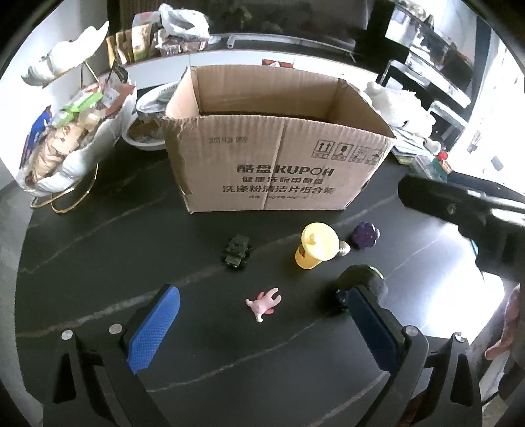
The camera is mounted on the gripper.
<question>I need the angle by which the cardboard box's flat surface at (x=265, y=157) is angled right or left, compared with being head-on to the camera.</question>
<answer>right by 8 degrees</answer>
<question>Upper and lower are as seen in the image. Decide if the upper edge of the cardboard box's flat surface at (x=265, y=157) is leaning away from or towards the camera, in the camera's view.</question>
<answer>towards</answer>
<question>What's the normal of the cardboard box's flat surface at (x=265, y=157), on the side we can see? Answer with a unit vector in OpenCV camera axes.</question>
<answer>(0.09, 0.87, -0.49)</answer>
